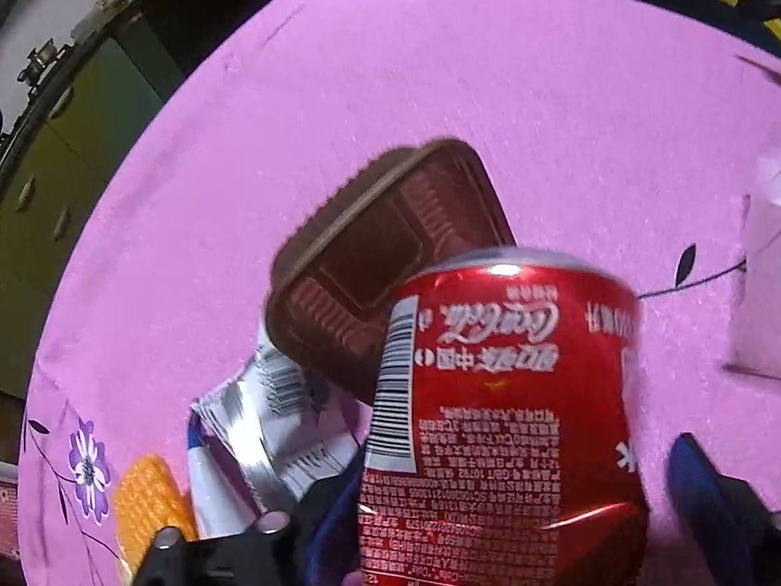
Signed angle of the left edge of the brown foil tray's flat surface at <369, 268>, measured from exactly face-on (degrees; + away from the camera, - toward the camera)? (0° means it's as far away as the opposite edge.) -23
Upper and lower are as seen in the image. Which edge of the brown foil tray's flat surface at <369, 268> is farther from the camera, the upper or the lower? The lower edge
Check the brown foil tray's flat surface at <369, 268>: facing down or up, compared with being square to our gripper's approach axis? Down
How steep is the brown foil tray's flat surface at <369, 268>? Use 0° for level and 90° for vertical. 66 deg
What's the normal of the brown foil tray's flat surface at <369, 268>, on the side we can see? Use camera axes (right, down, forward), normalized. (0.41, 0.41, -0.82)
